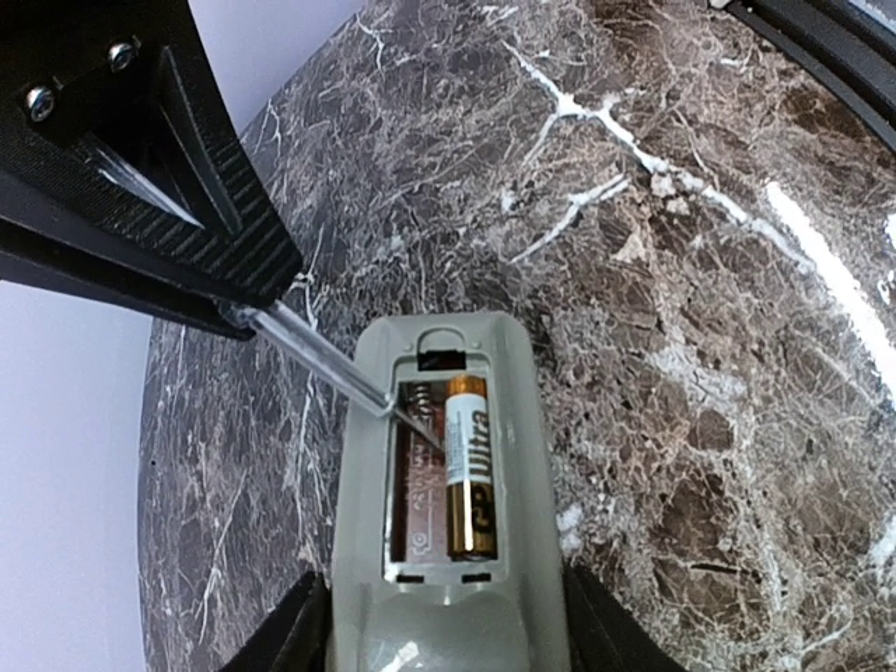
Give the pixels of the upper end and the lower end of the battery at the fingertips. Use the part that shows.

column 465, row 374 and column 472, row 559

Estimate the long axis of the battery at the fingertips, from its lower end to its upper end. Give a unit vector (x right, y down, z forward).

x=-0.02, y=-0.78, z=0.62

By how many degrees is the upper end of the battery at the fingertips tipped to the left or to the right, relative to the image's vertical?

2° left

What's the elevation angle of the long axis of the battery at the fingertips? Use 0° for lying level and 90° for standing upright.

12°

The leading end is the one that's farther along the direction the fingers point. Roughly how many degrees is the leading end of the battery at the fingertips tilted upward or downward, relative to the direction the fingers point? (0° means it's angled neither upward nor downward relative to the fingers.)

28° up

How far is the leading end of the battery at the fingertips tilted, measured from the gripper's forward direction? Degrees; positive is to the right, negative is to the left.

0

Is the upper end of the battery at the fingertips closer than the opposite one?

nope

